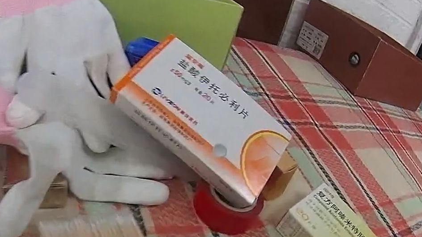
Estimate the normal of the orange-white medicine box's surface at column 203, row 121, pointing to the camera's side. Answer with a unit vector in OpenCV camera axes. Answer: x=0.38, y=-0.40, z=-0.84
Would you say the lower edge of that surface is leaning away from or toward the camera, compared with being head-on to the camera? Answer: toward
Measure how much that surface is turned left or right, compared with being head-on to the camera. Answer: 23 degrees right
